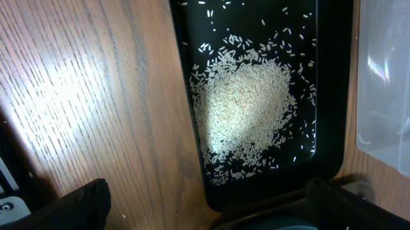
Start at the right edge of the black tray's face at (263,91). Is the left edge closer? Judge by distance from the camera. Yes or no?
yes
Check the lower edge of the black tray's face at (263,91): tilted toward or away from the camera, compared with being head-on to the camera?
away from the camera
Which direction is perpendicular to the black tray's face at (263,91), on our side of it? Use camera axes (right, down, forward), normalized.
x=0.21, y=0.28, z=-0.94
